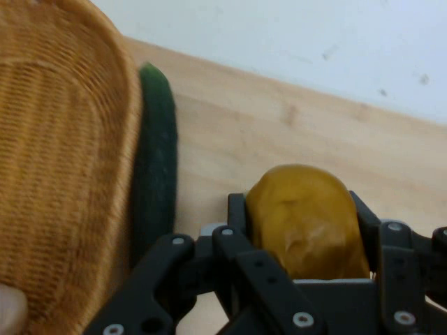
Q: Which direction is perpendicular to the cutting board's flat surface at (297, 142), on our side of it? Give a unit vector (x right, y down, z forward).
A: (0.04, -0.30, -0.95)
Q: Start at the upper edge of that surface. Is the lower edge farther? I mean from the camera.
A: no
